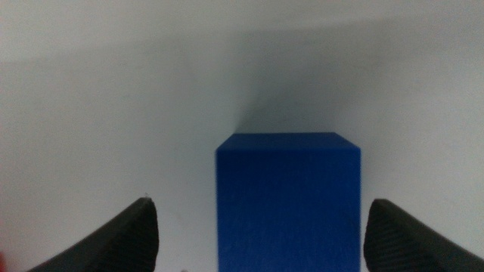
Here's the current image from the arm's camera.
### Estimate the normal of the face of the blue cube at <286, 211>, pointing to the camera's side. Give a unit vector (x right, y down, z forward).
x=-0.07, y=0.06, z=-1.00

